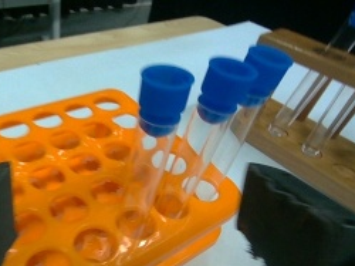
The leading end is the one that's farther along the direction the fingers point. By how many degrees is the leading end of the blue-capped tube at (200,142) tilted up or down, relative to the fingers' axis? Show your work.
Ends: lower (165,216); upper (238,61)
Axis, upper to lower (right, down, forward): x=-0.26, y=0.72, z=0.64
Fingers: x=-0.24, y=-0.20, z=0.95
Result: 58° down
